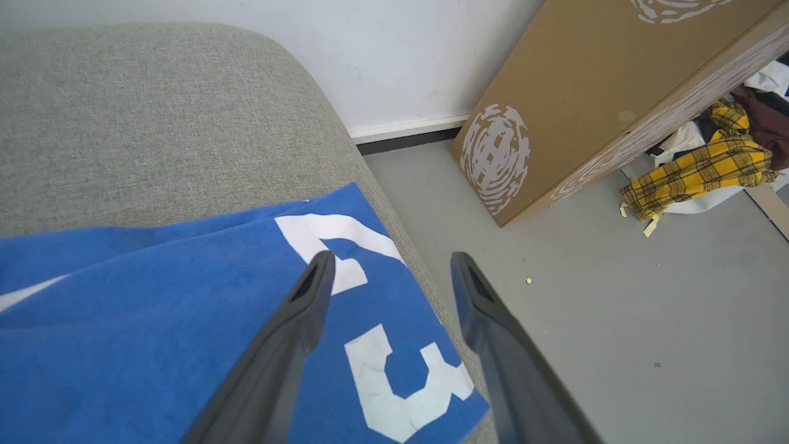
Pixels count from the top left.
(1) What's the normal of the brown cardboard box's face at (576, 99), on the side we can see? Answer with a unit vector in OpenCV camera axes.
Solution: x=-0.82, y=0.28, z=-0.50
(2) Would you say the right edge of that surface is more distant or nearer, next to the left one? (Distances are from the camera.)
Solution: Nearer.
